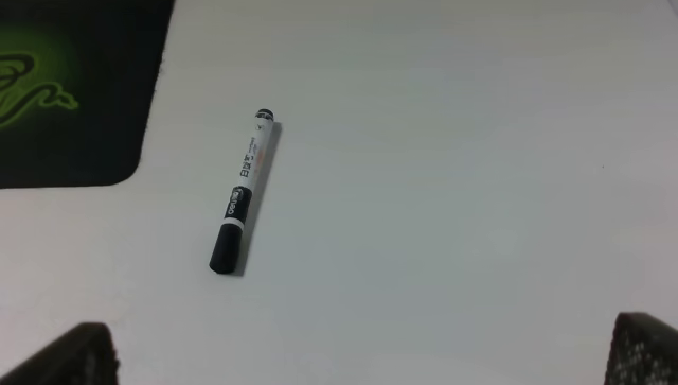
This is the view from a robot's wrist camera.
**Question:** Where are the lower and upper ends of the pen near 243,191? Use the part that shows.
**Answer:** 218,273 and 268,110

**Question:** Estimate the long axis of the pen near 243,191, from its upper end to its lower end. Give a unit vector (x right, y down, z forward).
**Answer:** x=-0.15, y=0.78, z=-0.61

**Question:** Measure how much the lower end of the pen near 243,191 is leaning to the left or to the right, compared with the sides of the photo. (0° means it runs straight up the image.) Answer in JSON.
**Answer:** {"direction": "left", "degrees": 17}

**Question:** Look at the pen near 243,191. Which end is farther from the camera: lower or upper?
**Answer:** upper

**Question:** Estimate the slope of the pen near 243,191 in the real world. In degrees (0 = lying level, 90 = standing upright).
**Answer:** 0°

